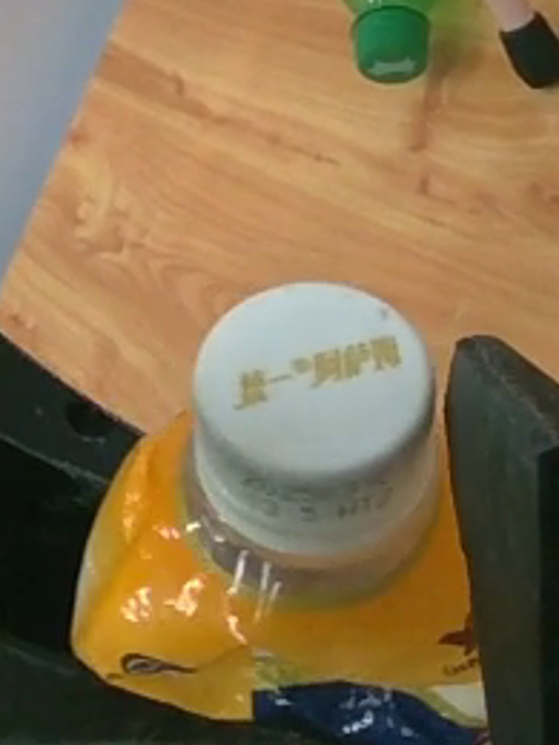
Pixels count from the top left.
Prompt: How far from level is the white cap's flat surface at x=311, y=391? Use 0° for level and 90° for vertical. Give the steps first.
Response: Normal (right, down, forward): x=-0.06, y=-0.52, z=-0.85
Up: x=-0.75, y=-0.24, z=-0.61
Result: 46 deg

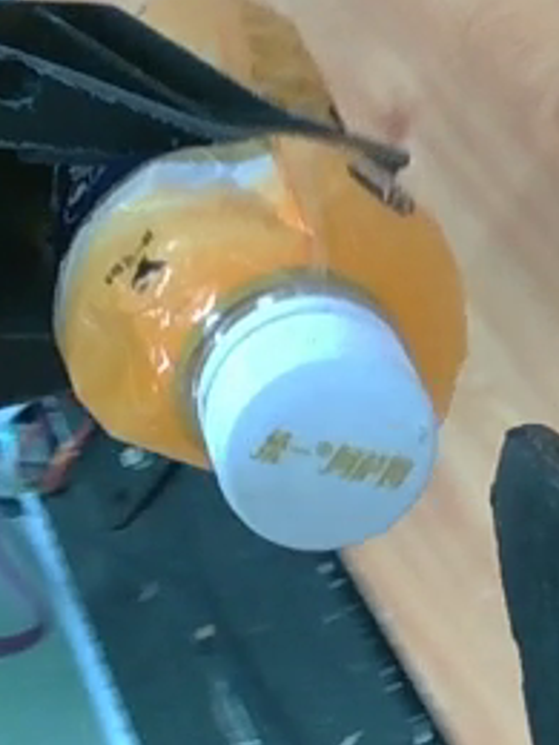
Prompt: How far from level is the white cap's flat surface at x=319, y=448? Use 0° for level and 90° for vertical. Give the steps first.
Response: Normal (right, down, forward): x=0.07, y=0.39, z=-0.92
Up: x=-0.70, y=-0.21, z=-0.68
Result: 60 deg

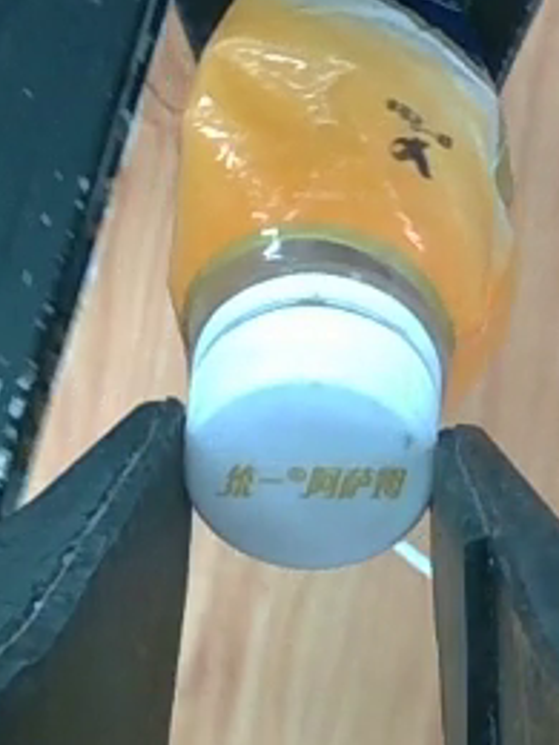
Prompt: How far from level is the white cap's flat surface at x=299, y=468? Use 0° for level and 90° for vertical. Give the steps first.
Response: Normal (right, down, forward): x=-0.05, y=0.51, z=-0.86
Up: x=0.03, y=-0.40, z=-0.92
Result: 55 deg

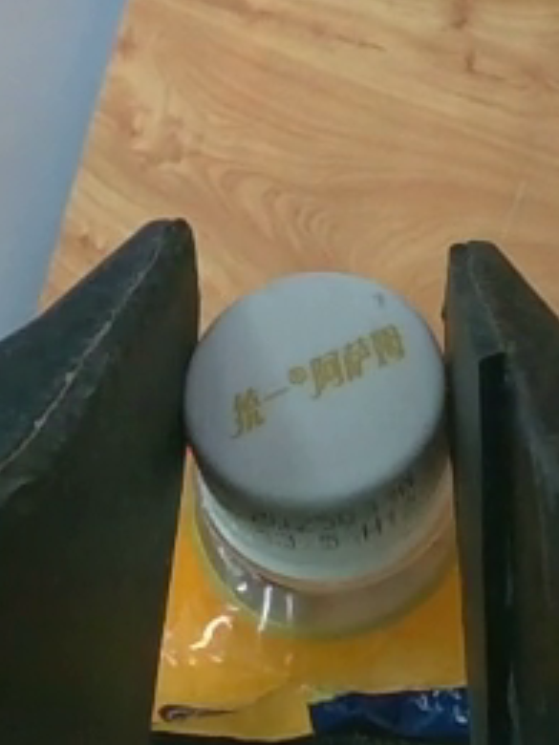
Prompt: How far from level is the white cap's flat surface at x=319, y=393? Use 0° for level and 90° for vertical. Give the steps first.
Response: Normal (right, down, forward): x=-0.08, y=-0.38, z=-0.92
Up: x=-0.83, y=-0.09, z=-0.55
Result: 53 deg

